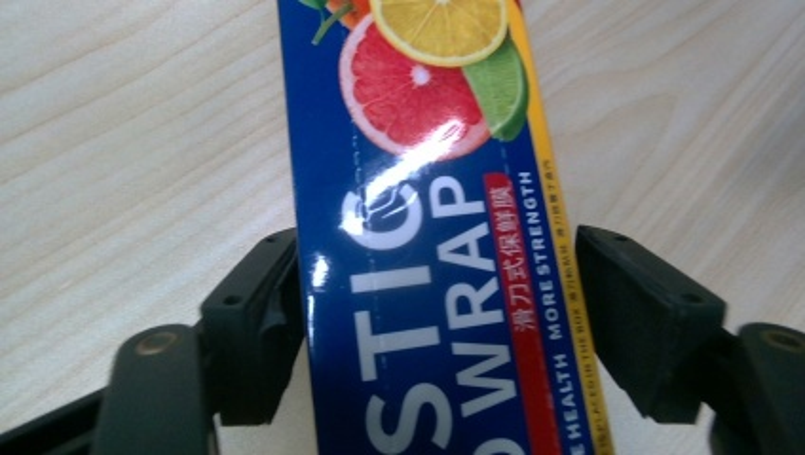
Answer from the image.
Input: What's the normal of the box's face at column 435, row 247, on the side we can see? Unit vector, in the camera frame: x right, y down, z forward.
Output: (0.13, -0.19, -0.97)
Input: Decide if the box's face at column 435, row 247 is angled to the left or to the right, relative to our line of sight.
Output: right
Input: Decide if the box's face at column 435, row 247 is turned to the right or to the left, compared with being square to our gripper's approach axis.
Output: right
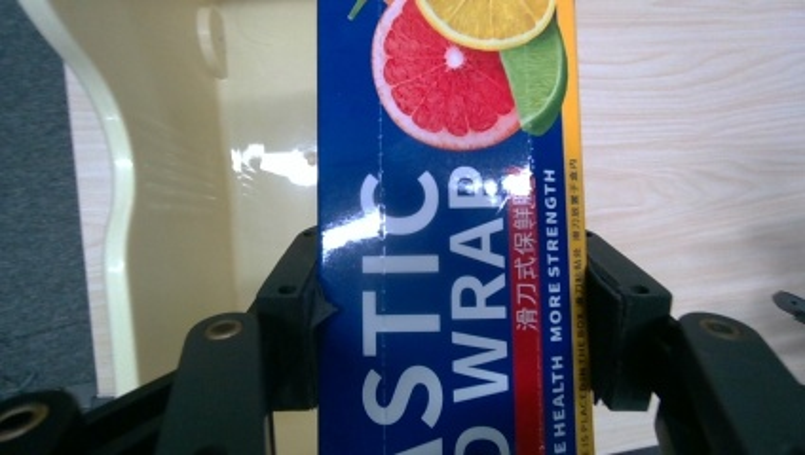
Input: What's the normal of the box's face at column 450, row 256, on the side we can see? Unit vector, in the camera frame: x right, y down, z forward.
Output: (0.00, -0.09, -1.00)
